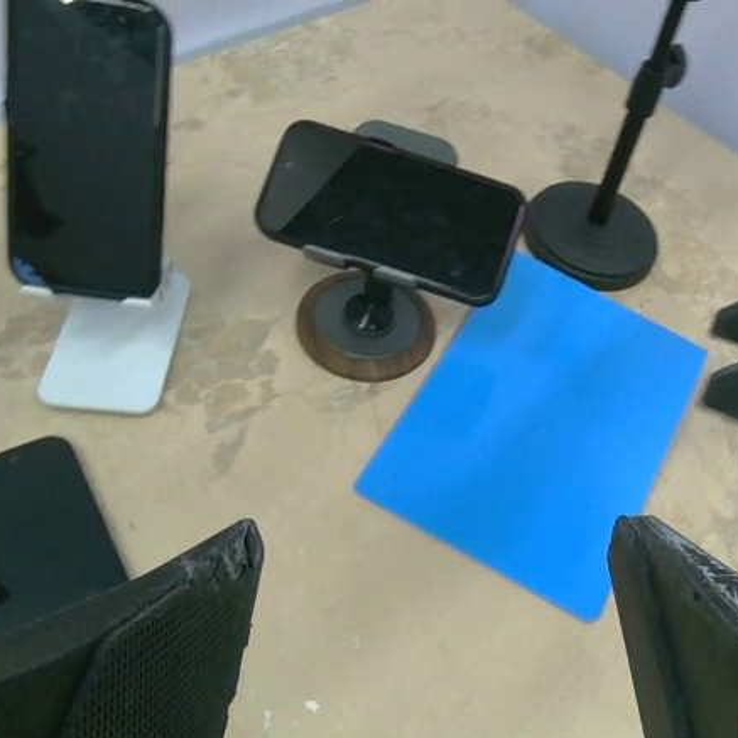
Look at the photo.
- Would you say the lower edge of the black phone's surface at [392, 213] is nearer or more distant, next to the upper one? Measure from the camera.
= Nearer
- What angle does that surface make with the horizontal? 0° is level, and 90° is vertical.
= 28°
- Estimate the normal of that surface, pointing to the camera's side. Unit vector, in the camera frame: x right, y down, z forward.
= [-0.09, -0.18, -0.98]
